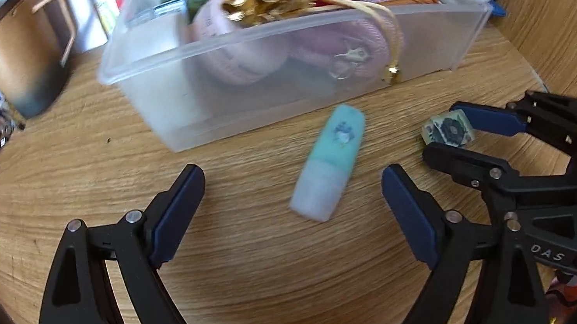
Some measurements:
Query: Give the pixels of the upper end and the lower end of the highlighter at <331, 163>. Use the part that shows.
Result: <353, 107> and <307, 218>
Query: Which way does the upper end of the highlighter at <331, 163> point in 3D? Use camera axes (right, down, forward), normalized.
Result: x=0.43, y=-0.81, z=0.40
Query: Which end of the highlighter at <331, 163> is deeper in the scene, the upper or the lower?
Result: Upper.
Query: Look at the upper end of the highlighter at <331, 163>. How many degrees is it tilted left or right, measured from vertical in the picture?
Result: 23 deg right.
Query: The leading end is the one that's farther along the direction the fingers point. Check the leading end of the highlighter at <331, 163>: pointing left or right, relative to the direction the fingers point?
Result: Right.
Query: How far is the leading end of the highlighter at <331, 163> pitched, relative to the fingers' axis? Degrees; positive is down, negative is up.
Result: -34
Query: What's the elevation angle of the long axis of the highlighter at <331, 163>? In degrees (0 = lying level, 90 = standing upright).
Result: 2 deg.
